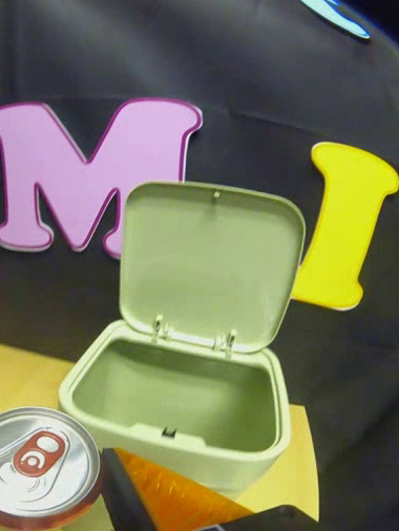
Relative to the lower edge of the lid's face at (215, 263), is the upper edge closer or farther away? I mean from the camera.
Closer
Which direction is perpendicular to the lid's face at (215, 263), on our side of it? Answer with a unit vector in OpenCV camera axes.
x=-0.11, y=0.27, z=-0.96
